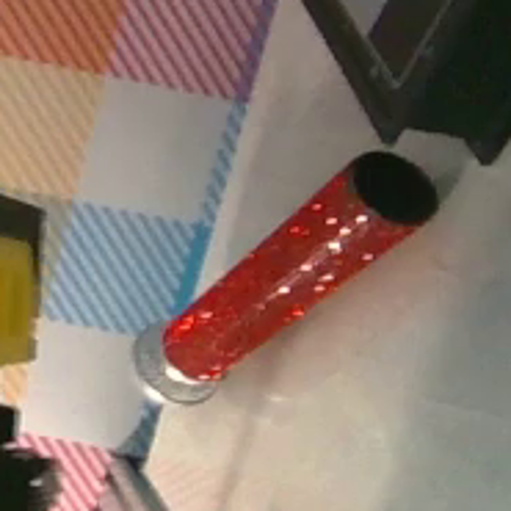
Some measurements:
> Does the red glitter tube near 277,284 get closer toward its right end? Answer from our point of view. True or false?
true
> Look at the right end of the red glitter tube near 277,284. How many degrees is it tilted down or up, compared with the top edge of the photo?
39 deg up
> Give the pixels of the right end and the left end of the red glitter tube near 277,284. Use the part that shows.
420,168 and 144,390
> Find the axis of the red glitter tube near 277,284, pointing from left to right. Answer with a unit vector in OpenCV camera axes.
(0.48, -0.46, -0.75)
